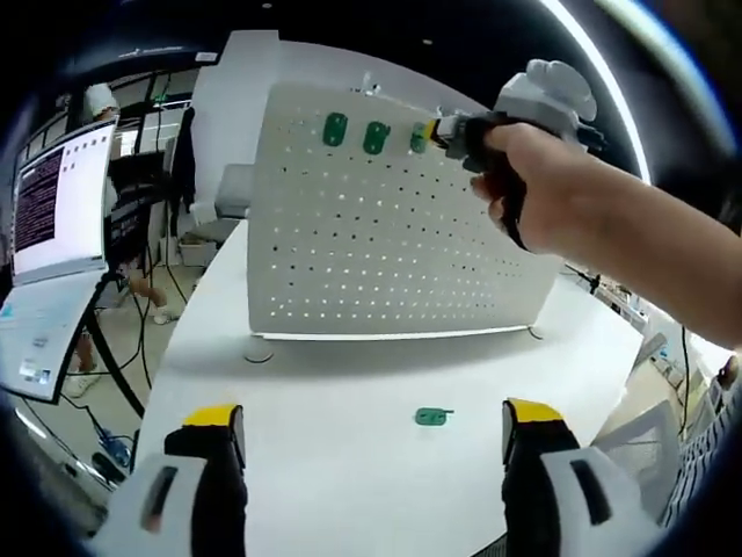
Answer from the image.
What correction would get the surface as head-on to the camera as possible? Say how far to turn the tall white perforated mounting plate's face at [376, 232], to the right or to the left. turn it to the left by 18 degrees
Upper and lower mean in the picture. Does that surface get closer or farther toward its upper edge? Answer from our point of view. closer
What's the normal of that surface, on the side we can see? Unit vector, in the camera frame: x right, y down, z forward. x=0.28, y=0.45, z=-0.85
